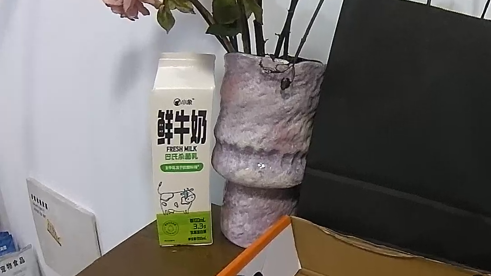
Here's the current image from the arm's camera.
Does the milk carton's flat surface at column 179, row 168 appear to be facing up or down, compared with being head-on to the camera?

Down

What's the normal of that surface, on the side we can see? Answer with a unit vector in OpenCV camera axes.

x=0.13, y=0.25, z=-0.96

